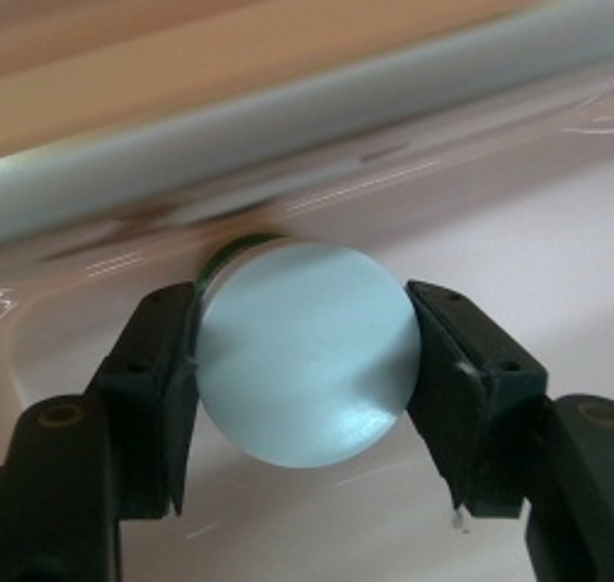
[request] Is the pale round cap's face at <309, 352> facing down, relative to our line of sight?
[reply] Yes.
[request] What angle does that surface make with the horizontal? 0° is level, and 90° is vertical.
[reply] 4 deg.
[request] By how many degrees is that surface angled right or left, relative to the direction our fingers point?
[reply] Right by 5 deg.
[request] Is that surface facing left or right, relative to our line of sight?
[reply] Right.
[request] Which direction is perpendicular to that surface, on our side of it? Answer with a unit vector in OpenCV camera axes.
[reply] x=0.18, y=0.07, z=-0.98
